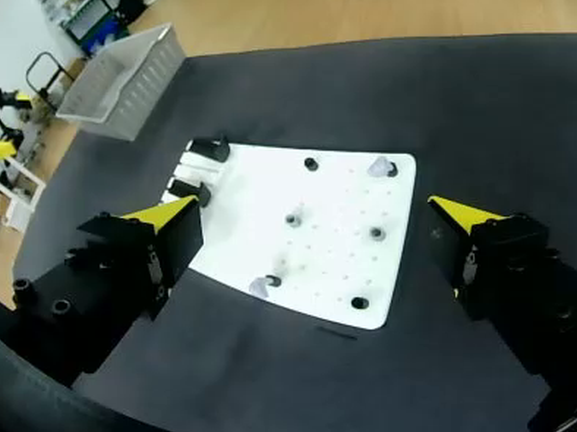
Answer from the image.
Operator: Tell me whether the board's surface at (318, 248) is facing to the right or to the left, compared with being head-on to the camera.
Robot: left
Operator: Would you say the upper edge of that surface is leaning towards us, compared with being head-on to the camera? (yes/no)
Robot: no
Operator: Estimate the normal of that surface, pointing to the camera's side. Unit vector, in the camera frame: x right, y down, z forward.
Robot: x=-0.44, y=-0.33, z=-0.84
